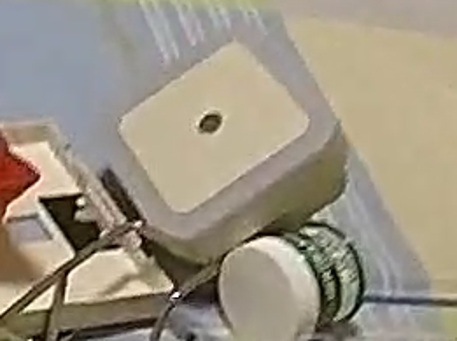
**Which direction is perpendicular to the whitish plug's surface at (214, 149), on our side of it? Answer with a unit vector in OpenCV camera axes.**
x=-0.35, y=-0.57, z=-0.74

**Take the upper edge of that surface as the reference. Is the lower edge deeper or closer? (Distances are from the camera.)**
closer

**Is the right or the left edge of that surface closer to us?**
right

